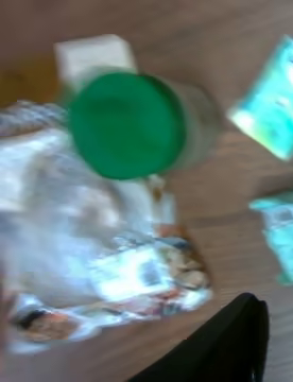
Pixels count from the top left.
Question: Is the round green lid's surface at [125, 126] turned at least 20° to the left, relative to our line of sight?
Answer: Yes.

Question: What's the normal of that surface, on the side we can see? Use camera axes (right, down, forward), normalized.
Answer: x=-0.47, y=0.22, z=-0.85

